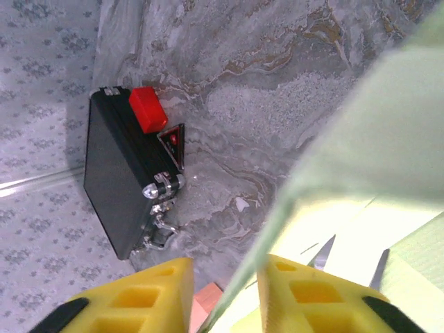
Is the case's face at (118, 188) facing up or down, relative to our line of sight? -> Down
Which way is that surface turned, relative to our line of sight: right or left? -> Left
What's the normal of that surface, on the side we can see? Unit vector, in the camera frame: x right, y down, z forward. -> [-0.73, 0.27, -0.63]
